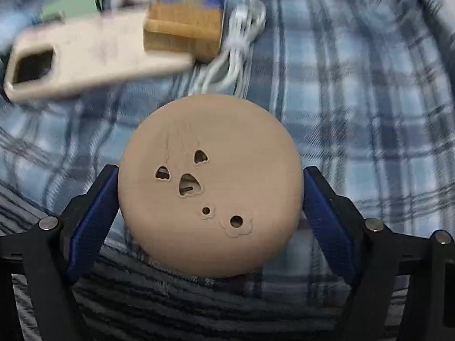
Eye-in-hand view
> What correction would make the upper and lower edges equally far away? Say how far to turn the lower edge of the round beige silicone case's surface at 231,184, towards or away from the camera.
turn it 10° away from the camera
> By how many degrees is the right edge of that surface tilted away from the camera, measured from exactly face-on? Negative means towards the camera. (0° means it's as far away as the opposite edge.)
5
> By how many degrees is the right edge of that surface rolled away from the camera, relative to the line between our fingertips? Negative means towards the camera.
0
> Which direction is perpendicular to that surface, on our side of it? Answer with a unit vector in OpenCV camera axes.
(0.06, -0.23, -0.97)
